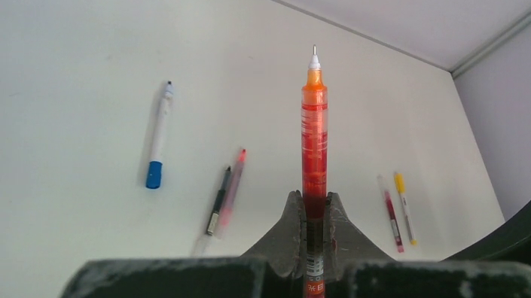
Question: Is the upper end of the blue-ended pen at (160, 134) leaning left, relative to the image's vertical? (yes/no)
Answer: no

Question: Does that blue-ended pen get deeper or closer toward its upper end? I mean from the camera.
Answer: deeper

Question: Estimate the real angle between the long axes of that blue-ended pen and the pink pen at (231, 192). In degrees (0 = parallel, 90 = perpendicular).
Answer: 12 degrees

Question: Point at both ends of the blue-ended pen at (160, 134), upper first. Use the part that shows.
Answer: (170, 80) and (151, 188)

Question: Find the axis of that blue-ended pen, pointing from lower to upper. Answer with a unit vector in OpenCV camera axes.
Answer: [0.00, -0.86, 0.50]

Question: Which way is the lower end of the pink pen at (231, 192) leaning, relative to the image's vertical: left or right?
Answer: left

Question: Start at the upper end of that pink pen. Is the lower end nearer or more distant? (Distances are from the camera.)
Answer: nearer

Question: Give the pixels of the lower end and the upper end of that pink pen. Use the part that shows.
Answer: (218, 237) and (244, 149)

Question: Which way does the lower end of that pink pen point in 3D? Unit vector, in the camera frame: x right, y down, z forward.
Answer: [-0.20, 0.83, -0.53]

